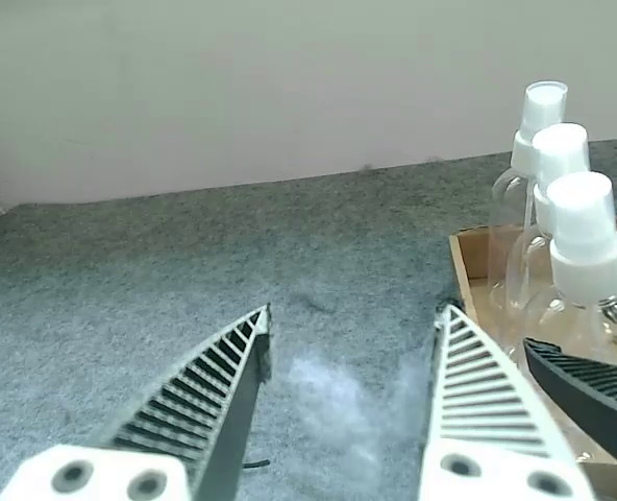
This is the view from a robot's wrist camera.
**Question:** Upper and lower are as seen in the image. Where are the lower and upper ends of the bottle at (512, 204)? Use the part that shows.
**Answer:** (483, 316) and (543, 80)

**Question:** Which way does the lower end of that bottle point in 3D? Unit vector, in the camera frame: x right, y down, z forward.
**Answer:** (0.12, 0.67, 0.73)

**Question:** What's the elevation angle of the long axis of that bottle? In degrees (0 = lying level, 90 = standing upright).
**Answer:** 81°

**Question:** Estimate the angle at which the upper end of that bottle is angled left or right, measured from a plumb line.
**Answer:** 6° right

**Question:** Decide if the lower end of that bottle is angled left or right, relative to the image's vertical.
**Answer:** left

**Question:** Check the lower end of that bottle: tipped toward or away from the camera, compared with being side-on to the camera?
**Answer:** away from the camera

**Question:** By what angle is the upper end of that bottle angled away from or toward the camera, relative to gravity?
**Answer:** 7° toward the camera

